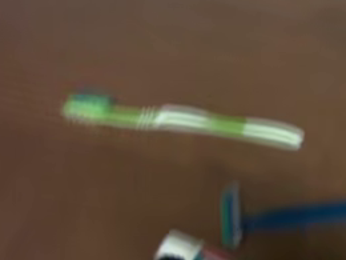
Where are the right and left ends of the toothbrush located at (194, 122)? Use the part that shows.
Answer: (303, 135) and (62, 107)
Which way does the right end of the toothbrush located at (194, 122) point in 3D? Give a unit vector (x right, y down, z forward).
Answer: [0.97, 0.12, -0.22]
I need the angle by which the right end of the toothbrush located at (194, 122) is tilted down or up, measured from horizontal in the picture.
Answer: Down by 7°.
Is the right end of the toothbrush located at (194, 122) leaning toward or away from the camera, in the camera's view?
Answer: Toward the camera.
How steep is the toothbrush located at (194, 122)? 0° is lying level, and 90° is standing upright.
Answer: 0°.
